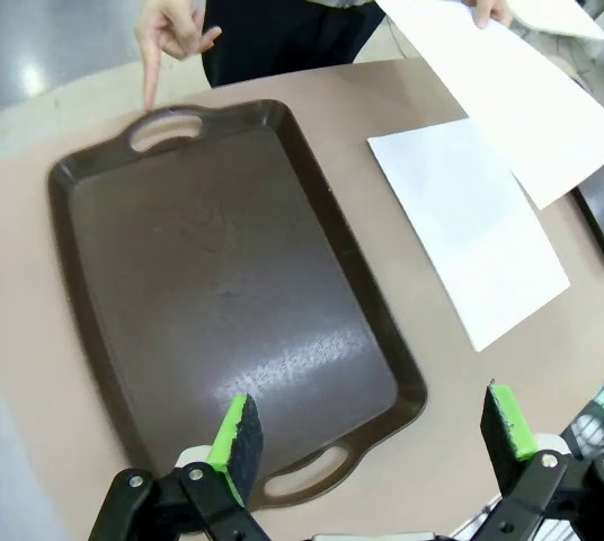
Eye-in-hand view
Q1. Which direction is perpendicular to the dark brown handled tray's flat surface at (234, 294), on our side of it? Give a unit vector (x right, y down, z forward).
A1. x=0.23, y=-0.32, z=-0.92

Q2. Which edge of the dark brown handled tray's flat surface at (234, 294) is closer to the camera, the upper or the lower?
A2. Lower

